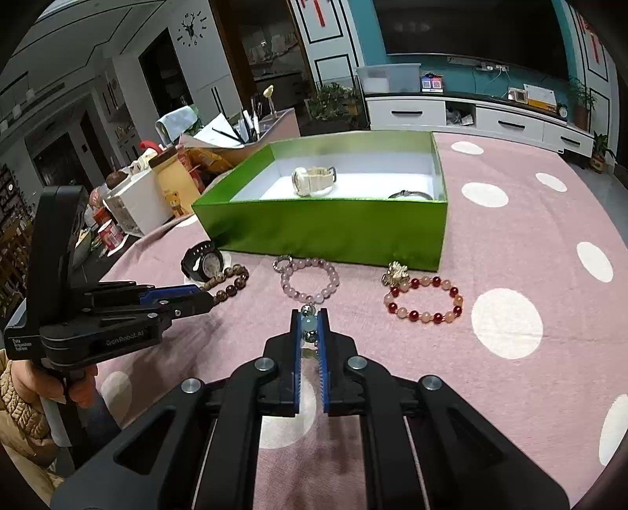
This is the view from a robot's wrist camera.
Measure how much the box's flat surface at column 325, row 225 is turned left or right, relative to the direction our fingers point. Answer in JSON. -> {"direction": "left", "degrees": 24}
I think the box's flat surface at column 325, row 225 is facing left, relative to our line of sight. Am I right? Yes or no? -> Yes.
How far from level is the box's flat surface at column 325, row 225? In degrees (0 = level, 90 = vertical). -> 90°.
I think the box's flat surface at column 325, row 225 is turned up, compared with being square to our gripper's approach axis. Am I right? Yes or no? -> No.
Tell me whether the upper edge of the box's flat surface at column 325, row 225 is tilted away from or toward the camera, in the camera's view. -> Toward.
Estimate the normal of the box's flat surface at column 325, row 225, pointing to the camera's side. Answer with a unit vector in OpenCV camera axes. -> [-0.35, 0.69, -0.64]
